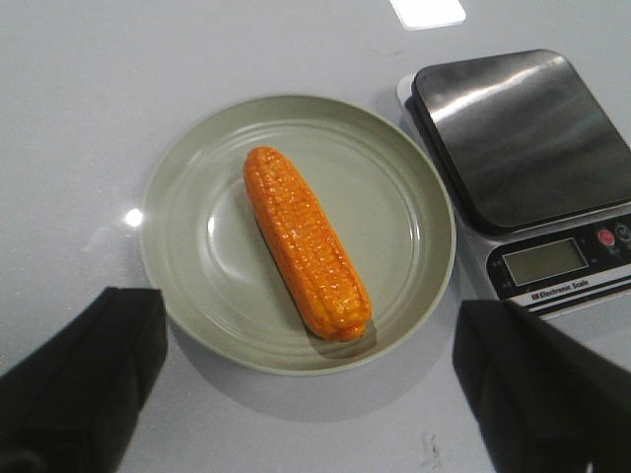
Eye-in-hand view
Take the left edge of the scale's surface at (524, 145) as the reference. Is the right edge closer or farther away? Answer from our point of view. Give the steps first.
Normal (right, down, forward): [0.12, -0.42, -0.90]
Result: farther away
